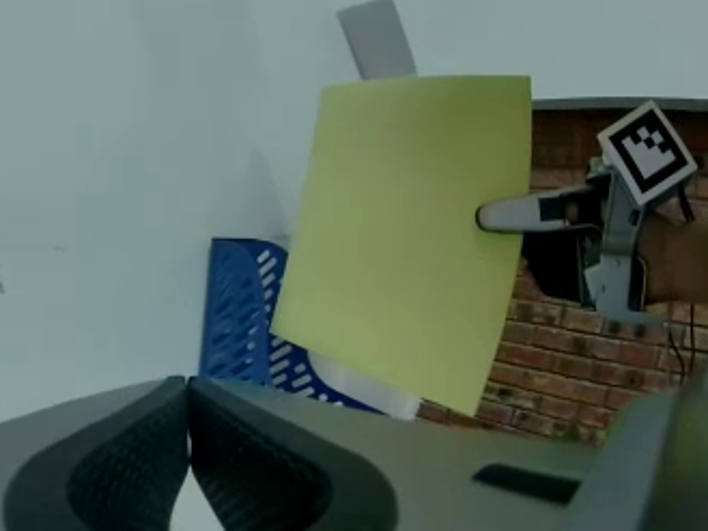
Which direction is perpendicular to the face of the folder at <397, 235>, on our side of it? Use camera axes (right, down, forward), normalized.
[-0.17, 0.03, -0.99]
